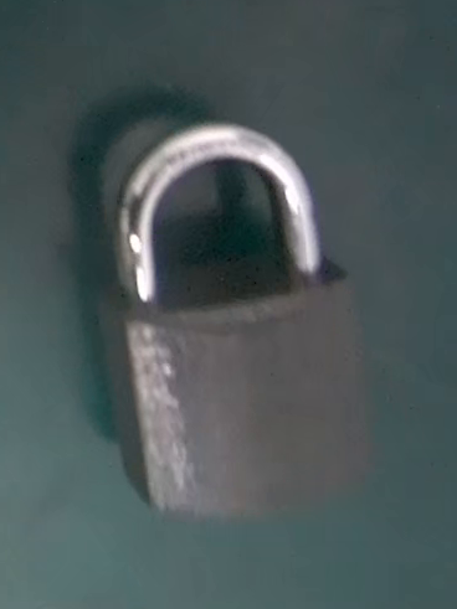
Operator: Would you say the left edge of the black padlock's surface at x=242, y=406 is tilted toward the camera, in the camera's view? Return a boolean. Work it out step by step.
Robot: Normal (right, down, forward): (0.45, 0.45, -0.77)
Result: True
